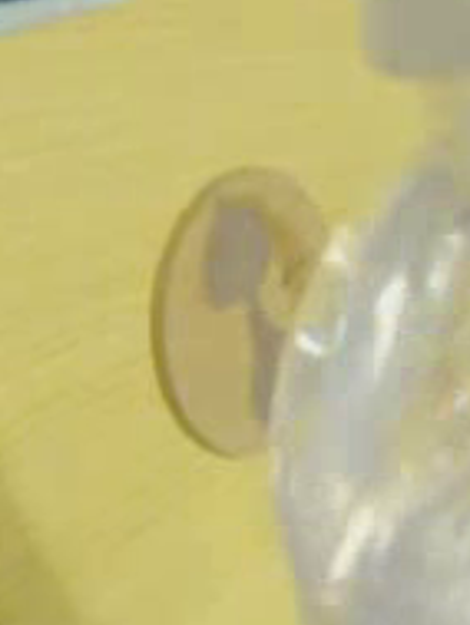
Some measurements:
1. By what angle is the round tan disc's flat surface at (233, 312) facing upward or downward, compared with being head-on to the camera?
6 degrees downward
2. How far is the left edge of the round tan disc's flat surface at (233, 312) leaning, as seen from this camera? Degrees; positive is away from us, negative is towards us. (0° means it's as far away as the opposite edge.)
-60
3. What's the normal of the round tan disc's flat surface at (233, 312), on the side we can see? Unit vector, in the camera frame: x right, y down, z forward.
x=0.87, y=0.05, z=-0.50
